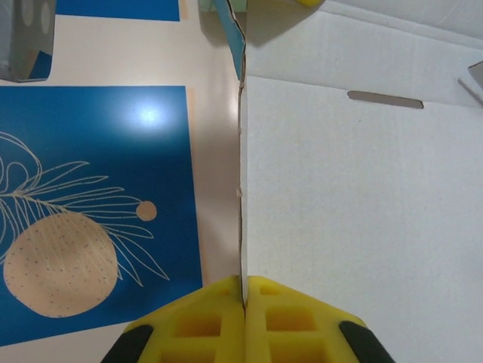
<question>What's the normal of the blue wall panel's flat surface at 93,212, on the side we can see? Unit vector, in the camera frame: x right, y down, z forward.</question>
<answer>x=0.24, y=-0.05, z=-0.97</answer>
